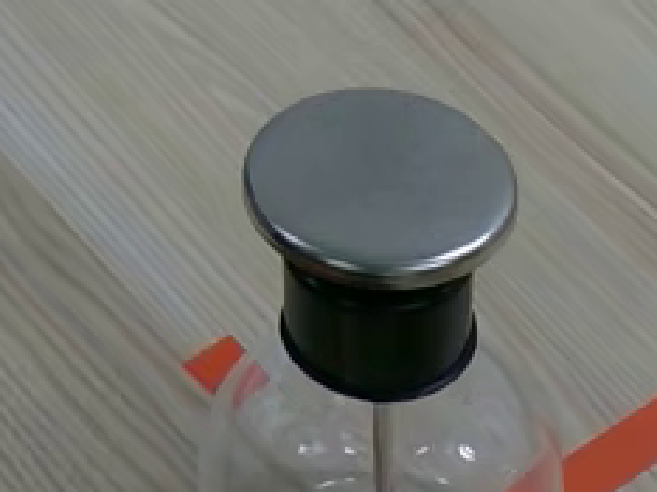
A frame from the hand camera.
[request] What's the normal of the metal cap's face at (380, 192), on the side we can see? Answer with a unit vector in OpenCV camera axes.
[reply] [-0.06, -0.72, -0.69]
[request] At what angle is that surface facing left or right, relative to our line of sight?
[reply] left by 2 deg
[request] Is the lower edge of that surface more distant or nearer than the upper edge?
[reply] nearer
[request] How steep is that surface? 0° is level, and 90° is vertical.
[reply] 2 deg
